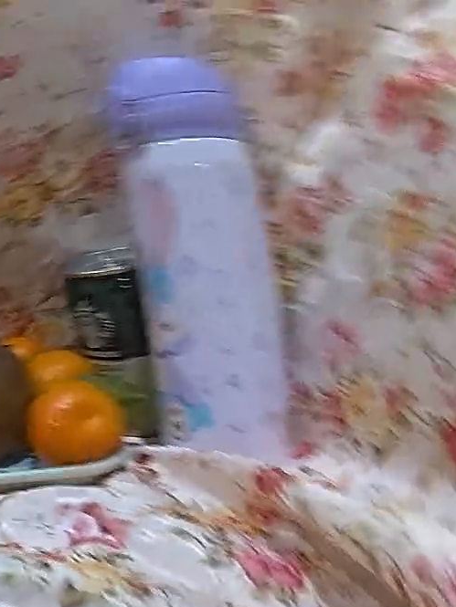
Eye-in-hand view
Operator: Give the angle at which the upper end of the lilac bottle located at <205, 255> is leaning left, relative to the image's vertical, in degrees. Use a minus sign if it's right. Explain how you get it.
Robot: Ends: upper <161, 55>; lower <227, 461>
Result: 9
